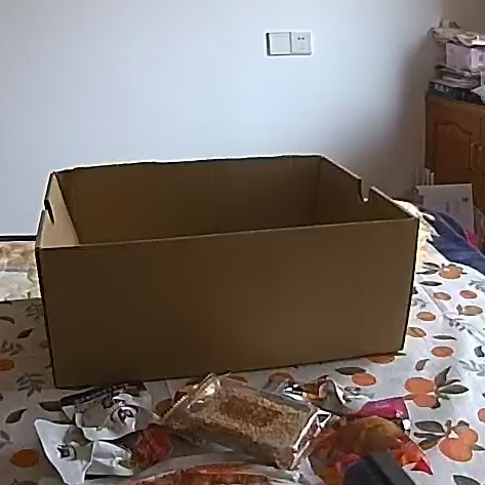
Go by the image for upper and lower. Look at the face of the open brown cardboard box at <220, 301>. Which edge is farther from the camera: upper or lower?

the lower edge

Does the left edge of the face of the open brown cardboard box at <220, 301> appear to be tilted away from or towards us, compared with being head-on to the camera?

towards us

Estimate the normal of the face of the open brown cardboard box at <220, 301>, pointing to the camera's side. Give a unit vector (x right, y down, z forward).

(0.24, 0.37, -0.90)

